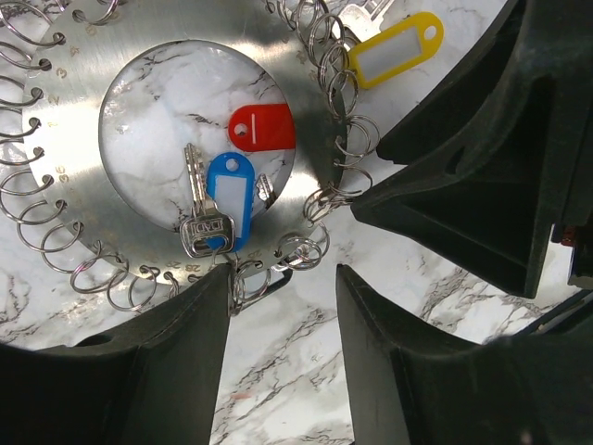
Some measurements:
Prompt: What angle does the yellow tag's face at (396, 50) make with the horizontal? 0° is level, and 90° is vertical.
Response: 22 deg

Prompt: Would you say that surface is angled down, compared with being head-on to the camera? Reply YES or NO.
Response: YES

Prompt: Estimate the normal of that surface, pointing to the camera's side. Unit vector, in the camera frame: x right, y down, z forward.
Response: [0.06, 0.56, -0.83]

